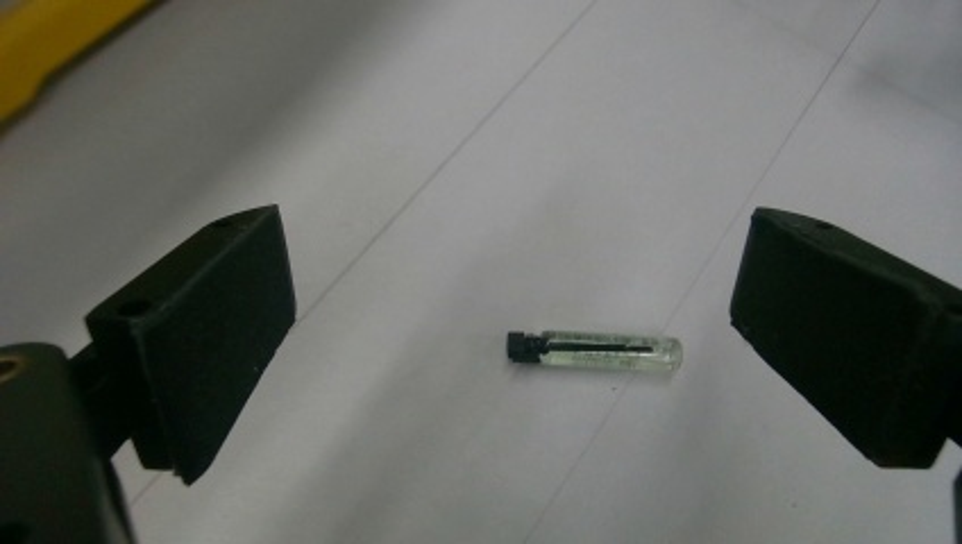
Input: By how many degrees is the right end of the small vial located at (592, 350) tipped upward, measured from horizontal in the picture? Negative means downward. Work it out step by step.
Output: Ends: right (681, 355); left (508, 346)
Result: -3
